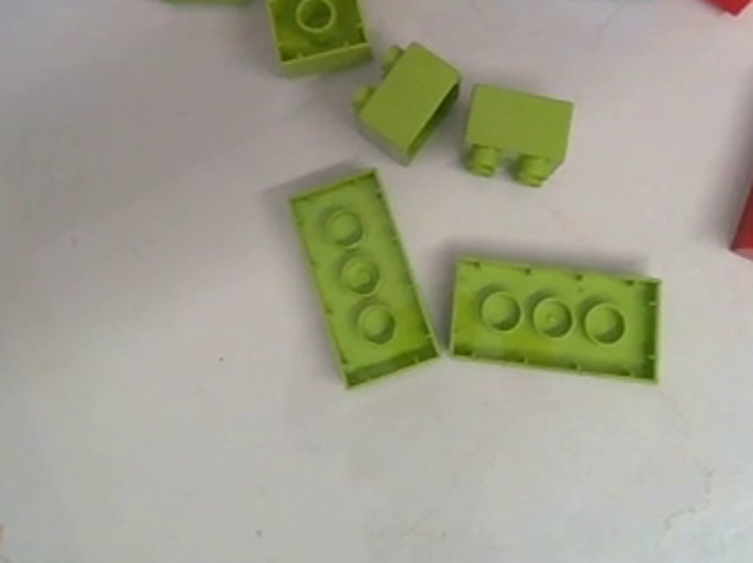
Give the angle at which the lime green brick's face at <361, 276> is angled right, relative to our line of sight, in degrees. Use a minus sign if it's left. -3
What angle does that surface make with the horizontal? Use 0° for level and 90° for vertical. 3 degrees
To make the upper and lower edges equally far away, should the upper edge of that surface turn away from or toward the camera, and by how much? turn it 5 degrees toward the camera
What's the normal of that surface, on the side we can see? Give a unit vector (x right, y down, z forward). (-0.03, -0.08, -1.00)
